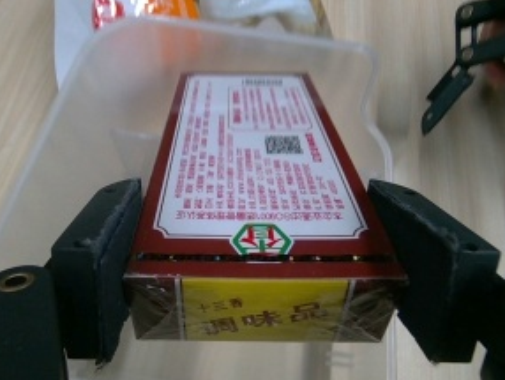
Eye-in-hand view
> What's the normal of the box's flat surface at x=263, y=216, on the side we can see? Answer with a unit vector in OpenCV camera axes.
[0.07, -0.75, -0.66]
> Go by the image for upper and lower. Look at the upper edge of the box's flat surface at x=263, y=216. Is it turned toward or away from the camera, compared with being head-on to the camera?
Away from the camera.
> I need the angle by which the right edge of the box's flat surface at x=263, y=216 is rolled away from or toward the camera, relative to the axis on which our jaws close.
1 degree away from the camera.
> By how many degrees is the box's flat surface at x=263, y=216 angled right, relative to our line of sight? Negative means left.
8
